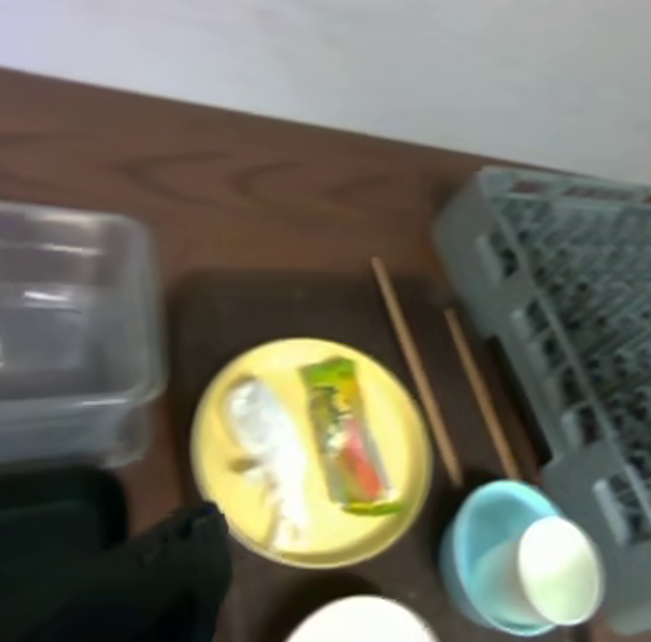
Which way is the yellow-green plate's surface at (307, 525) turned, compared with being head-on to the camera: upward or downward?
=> up
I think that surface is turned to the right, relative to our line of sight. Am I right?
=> yes
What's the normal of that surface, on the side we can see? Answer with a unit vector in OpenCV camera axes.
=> x=0.35, y=-0.47, z=-0.81
